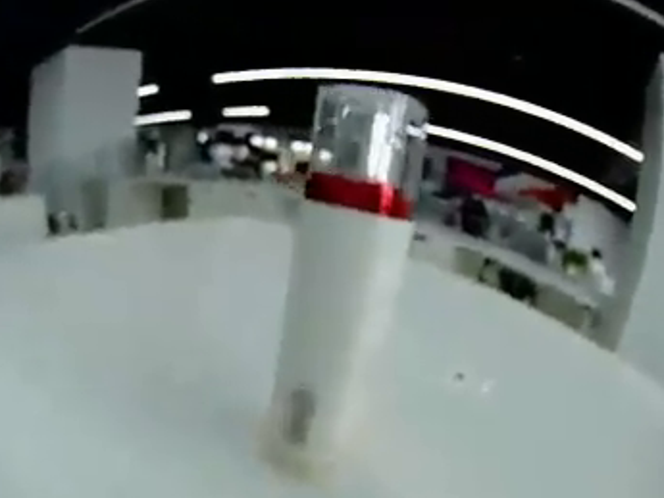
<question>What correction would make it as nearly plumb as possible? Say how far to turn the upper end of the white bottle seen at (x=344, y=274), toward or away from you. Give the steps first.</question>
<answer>Ends: upper (x=367, y=85); lower (x=305, y=467)
Axis, lower to upper (right, down, forward): [0.16, -0.98, -0.11]
Up: [0.18, -0.97, -0.16]
Result: Turn it 3 deg toward me.</answer>
